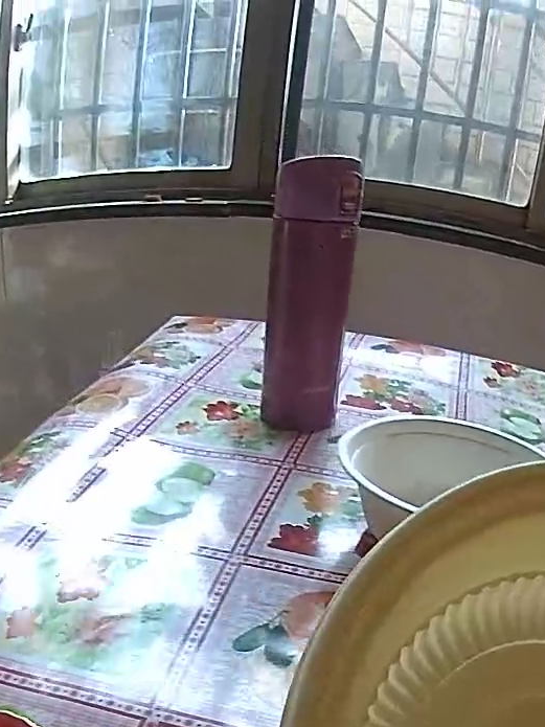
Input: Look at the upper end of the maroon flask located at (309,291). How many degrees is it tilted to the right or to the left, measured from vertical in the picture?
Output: to the right by 8 degrees
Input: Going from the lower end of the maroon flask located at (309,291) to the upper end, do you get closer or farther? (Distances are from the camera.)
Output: closer
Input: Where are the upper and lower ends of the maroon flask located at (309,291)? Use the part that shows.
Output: (329,152) and (291,433)
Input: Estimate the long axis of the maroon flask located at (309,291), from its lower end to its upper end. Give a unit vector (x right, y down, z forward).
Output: x=0.09, y=-0.93, z=-0.35
